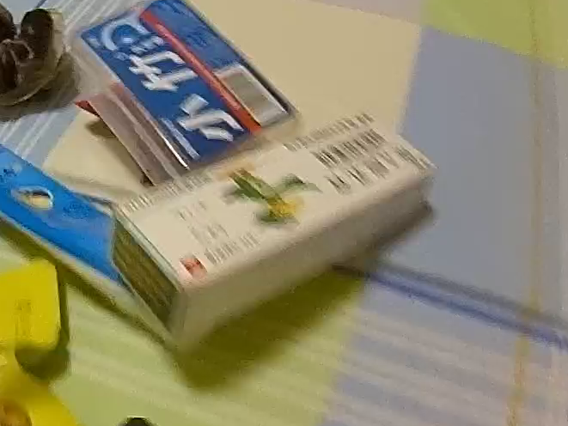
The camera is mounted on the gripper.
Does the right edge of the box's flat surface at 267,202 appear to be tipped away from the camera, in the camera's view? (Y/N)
Y

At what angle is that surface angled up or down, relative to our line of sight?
50° up

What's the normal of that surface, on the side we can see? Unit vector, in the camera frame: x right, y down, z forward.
x=0.24, y=-0.73, z=-0.64

